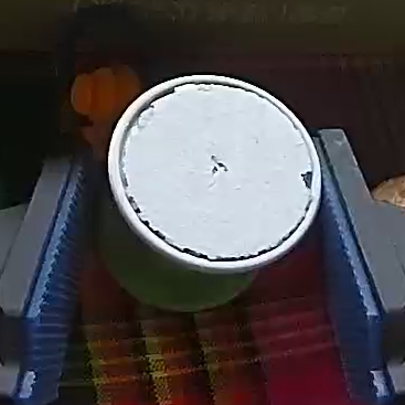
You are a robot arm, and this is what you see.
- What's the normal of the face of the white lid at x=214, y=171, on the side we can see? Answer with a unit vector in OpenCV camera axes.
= (0.18, -0.40, -0.90)
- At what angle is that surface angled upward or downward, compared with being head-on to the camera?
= upward by 27 degrees
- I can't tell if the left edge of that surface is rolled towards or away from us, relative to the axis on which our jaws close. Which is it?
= towards us
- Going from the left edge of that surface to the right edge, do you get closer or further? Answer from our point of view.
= further
